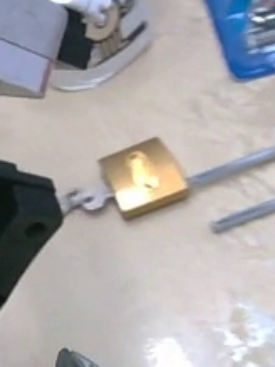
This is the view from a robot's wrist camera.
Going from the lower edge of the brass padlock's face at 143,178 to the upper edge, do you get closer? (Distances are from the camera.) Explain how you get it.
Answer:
Normal (right, down, forward): (-0.17, -0.64, -0.75)
Result: no
